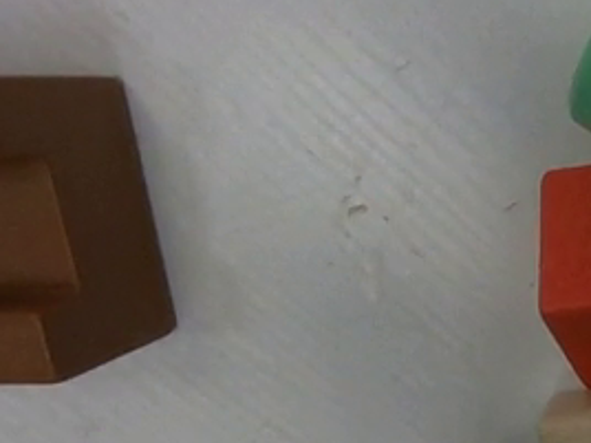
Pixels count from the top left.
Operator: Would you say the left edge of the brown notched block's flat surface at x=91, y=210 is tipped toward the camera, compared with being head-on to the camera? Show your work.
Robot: Normal (right, down, forward): x=0.86, y=-0.03, z=-0.51
Result: Yes
